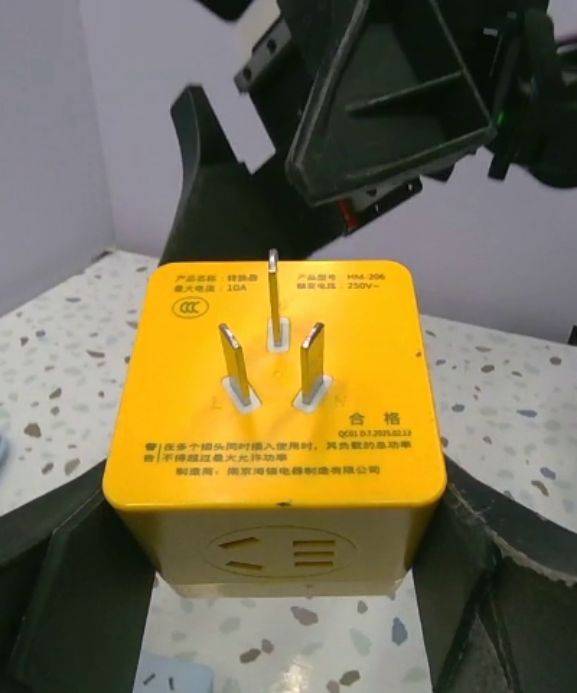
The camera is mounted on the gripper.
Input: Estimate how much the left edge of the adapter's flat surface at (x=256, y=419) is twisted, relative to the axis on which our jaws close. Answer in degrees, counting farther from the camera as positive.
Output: 1
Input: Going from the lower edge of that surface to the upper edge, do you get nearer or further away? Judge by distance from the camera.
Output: Further away
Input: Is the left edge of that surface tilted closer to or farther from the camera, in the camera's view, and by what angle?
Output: Farther from the camera by 6 degrees
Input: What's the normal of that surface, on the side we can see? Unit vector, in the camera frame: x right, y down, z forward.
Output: (-0.03, -0.62, -0.79)
